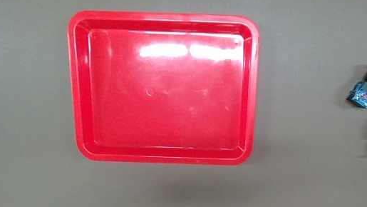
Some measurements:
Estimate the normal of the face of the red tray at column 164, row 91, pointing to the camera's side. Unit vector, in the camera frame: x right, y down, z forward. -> (-0.10, 0.06, -0.99)
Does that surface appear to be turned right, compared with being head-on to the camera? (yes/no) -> no
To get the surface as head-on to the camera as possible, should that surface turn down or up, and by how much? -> turn it up by 1°
